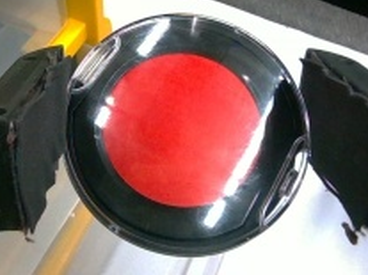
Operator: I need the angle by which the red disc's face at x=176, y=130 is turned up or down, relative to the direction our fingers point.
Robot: Up by 43 degrees
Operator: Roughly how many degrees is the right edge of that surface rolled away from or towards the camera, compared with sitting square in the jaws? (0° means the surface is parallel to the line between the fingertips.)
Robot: Away from the camera by 2 degrees
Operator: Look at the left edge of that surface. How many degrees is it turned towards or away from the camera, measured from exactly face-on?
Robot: Towards the camera by 7 degrees
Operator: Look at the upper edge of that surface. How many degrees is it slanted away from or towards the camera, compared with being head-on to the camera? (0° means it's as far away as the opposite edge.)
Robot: Away from the camera by 16 degrees
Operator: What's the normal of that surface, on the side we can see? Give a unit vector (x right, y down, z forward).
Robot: [0.13, -0.26, -0.96]
